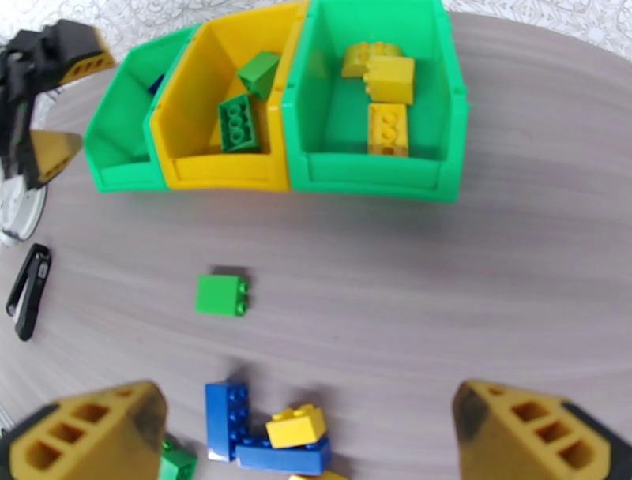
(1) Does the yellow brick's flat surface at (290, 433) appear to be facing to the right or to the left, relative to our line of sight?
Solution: Left.
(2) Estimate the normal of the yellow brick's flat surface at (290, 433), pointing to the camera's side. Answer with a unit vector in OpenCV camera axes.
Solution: (-0.24, -0.29, -0.93)
